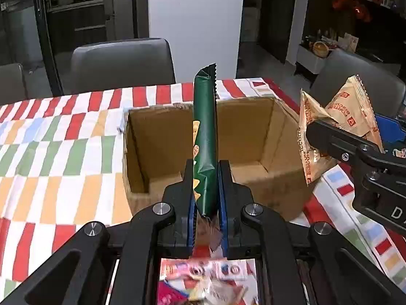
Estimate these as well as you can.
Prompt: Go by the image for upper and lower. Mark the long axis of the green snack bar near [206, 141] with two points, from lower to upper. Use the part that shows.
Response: [207, 218] and [205, 64]

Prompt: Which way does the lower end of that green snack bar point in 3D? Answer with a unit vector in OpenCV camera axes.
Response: x=0.00, y=0.95, z=-0.31

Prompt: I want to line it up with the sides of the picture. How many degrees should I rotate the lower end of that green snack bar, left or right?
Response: Turn it 1° left.

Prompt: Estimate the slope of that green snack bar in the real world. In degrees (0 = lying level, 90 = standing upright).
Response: 28°.

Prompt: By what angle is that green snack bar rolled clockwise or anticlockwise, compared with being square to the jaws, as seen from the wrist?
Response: 1° anticlockwise.

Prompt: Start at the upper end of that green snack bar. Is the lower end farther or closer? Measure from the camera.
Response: Closer.

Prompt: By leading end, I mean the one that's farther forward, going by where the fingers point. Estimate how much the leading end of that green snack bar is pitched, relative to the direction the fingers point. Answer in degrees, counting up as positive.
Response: 46

